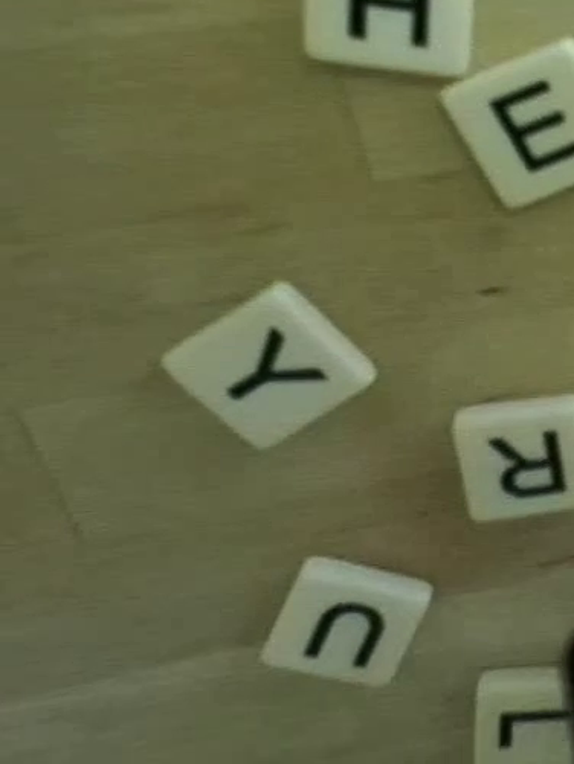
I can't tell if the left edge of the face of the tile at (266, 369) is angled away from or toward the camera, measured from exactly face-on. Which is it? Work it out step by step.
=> Normal (right, down, forward): (-0.24, 0.46, -0.85)
Result: away from the camera
